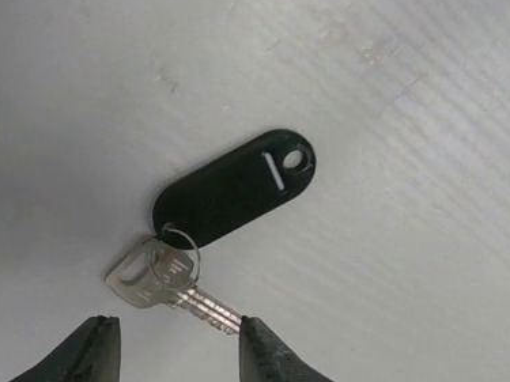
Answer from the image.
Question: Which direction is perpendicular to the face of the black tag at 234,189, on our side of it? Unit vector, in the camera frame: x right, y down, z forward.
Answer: [0.27, 0.46, -0.84]

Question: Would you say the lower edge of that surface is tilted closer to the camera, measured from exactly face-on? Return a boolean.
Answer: False

